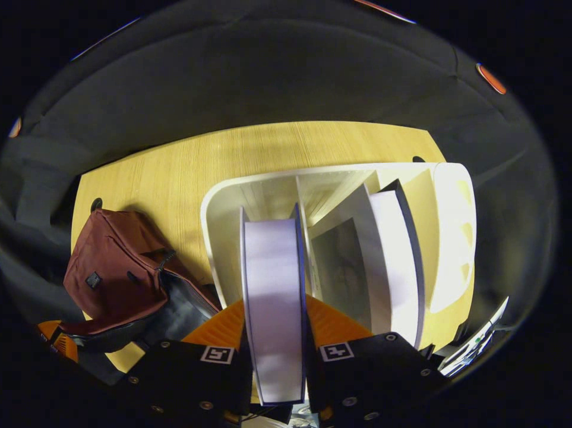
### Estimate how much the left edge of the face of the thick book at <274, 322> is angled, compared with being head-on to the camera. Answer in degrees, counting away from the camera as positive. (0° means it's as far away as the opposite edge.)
-3

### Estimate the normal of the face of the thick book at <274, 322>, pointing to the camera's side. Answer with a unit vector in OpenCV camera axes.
[0.09, -0.53, -0.84]

